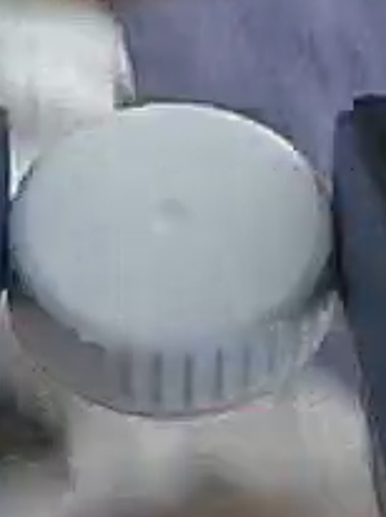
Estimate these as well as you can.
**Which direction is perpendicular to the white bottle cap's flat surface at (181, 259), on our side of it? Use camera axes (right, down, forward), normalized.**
(0.04, -0.45, -0.89)

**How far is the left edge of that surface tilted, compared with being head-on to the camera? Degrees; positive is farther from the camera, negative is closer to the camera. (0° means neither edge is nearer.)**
-2

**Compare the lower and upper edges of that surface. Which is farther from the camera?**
upper

